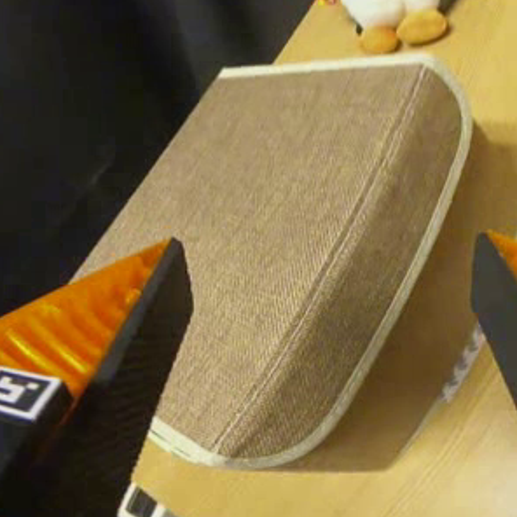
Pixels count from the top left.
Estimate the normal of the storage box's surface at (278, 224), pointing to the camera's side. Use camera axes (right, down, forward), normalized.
[-0.62, -0.41, -0.67]
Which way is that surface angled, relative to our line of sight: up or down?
up
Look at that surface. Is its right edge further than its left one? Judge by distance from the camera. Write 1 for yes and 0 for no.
0
